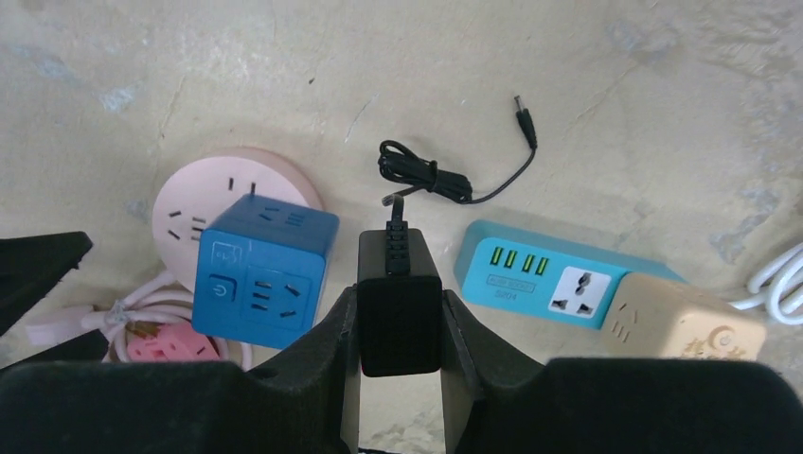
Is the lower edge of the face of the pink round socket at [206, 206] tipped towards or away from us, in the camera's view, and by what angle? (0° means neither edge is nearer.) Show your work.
Normal (right, down, forward): x=0.02, y=0.34, z=-0.94
Result: Away by 19°

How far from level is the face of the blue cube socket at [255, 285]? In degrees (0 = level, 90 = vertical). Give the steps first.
Normal (right, down, forward): x=0.02, y=0.32, z=-0.95
Up: x=0.02, y=0.34, z=-0.94
Result: 1°

